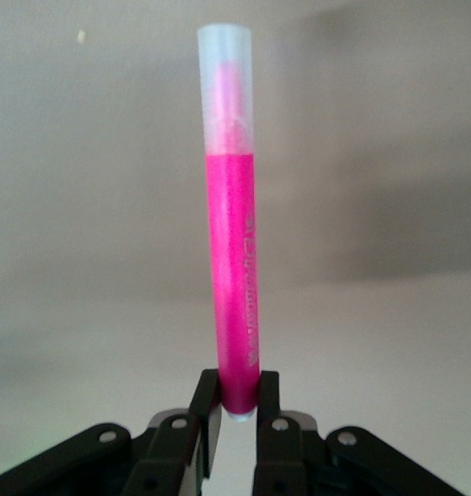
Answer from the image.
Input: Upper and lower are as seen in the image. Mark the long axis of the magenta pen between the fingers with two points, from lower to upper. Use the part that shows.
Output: (x=243, y=416) and (x=220, y=24)
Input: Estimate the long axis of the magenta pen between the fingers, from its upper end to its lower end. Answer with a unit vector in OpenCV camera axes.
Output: (0.06, 0.96, 0.26)
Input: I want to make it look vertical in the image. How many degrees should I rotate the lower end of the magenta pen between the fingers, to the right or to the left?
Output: Turn it 3° left.
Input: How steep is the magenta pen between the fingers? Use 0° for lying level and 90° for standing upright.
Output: 20°.
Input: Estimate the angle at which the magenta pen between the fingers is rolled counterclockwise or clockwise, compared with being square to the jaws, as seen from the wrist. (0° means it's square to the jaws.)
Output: 1° CCW.
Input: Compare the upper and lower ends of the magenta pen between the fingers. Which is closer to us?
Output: Upper.
